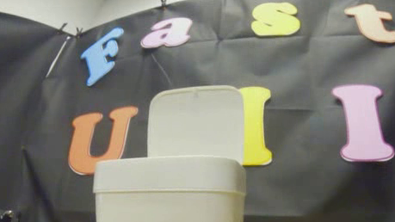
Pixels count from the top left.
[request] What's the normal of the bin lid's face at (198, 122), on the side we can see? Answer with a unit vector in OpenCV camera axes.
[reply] x=-0.27, y=-0.28, z=-0.92
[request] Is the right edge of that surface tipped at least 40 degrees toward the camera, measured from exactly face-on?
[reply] No
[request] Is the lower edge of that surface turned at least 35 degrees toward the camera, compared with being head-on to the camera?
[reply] No
